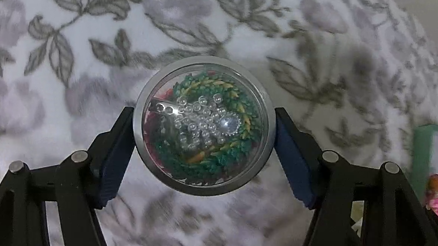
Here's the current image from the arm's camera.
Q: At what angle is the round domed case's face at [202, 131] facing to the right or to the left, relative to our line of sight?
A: 7 degrees right
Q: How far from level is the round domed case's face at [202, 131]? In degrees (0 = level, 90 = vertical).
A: 6 degrees
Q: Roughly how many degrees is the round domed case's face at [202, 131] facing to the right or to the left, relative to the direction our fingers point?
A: 8 degrees right
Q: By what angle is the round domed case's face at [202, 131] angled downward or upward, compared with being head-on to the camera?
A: 0 degrees
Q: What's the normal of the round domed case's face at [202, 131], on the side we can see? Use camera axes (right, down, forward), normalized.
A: [0.19, -0.03, -0.98]
